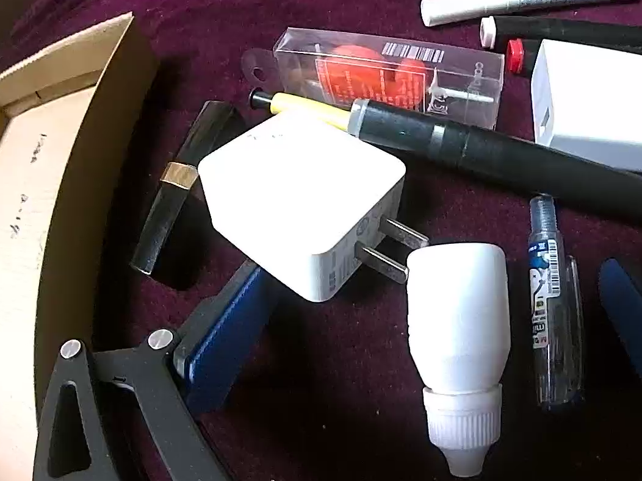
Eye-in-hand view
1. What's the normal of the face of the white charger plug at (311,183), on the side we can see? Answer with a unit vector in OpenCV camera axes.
(-0.06, -0.52, -0.85)
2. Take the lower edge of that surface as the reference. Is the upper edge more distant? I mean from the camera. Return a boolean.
True
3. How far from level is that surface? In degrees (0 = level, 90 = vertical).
16 degrees
